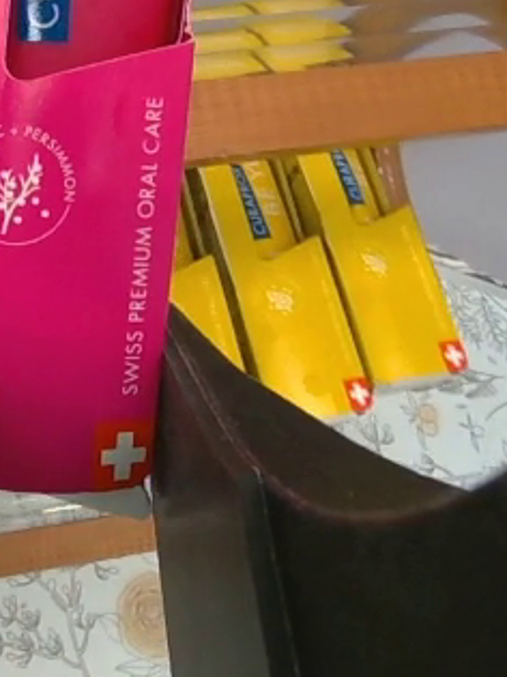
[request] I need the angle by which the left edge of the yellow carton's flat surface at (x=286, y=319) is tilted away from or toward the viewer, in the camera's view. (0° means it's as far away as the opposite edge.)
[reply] 18 deg toward the viewer
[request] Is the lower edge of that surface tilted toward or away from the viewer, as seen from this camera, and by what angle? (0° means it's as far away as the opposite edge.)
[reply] 18 deg toward the viewer
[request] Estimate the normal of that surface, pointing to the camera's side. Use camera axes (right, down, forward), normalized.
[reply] (0.26, -0.27, -0.93)
